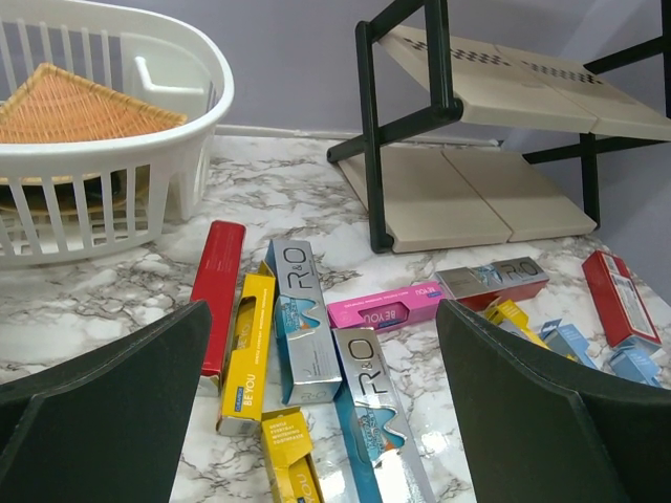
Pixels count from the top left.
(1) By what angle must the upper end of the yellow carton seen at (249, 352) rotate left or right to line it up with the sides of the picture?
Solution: Turn it 8° left.
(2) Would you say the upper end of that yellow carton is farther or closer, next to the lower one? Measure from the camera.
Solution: Farther.
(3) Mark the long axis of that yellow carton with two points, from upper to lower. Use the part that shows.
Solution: (259, 275) and (237, 436)
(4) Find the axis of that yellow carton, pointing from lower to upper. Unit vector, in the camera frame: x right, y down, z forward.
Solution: x=-0.03, y=-0.68, z=0.74
